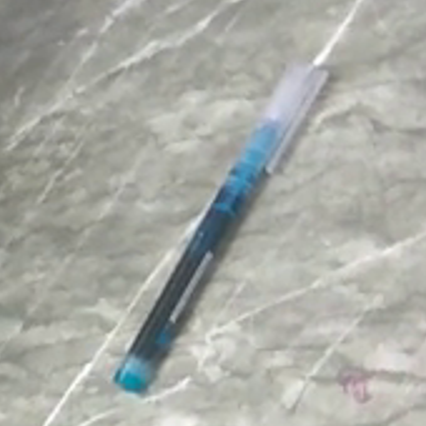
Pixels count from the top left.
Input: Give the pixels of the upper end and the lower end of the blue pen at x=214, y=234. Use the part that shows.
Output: x=312, y=63 and x=124, y=389
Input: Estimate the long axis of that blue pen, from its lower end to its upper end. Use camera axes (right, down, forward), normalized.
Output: x=0.43, y=-0.84, z=0.33
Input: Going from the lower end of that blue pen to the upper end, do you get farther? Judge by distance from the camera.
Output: yes
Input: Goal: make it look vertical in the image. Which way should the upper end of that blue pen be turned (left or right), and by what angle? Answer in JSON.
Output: {"turn": "left", "degrees": 30}
